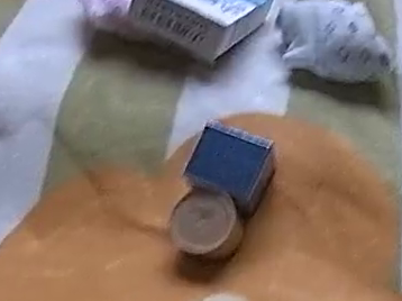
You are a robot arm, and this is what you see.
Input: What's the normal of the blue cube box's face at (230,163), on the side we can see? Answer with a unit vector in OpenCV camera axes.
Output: x=-0.14, y=-0.37, z=-0.92
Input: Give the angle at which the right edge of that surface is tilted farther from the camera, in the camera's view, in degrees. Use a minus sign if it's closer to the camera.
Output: -6
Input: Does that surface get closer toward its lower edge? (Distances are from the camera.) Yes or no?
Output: Yes.
